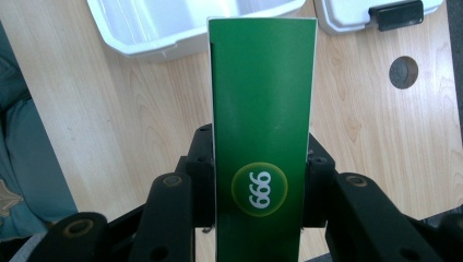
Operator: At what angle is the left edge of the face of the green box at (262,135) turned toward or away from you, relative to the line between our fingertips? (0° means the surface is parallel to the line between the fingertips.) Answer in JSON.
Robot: {"direction": "away", "degrees": 1}
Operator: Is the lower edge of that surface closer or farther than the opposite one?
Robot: Farther.
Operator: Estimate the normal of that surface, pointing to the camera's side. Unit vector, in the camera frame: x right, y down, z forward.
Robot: x=0.00, y=0.24, z=-0.97
